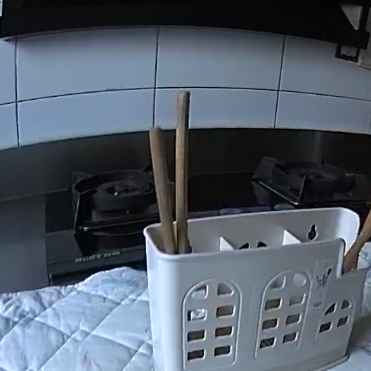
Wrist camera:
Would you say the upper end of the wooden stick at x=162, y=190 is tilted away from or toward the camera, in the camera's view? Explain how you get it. Ends: upper x=154, y=126; lower x=171, y=254
Axis, lower to upper (right, down, forward): [-0.07, -0.75, -0.65]
Result: toward the camera
